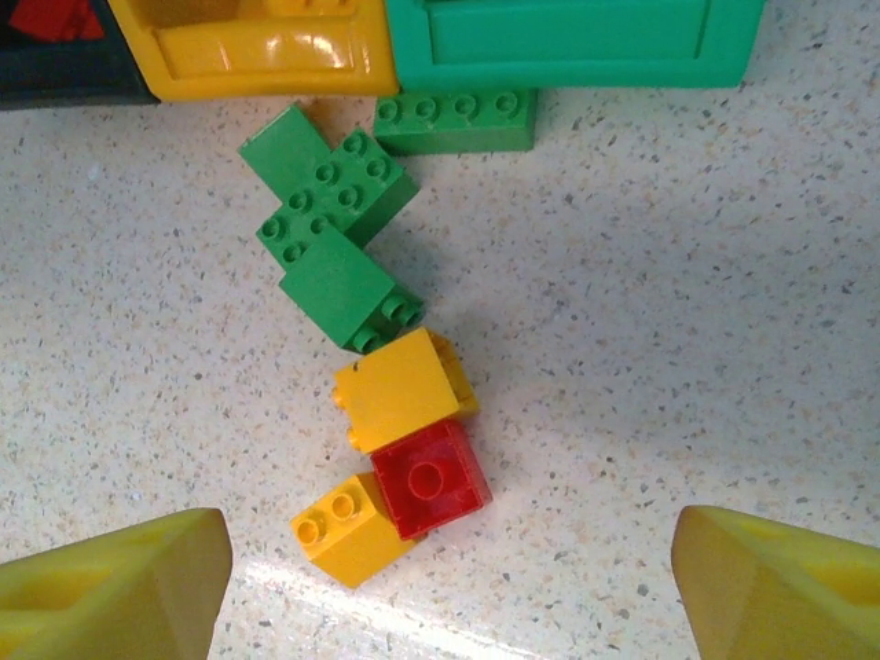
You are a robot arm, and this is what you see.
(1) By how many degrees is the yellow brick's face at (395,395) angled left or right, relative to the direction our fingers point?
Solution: Left by 18 degrees
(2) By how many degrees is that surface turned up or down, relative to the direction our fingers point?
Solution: Up by 36 degrees
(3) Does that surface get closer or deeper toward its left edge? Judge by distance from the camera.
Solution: Deeper
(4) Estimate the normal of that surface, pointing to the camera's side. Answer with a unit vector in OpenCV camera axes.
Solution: x=-0.27, y=-0.18, z=-0.95
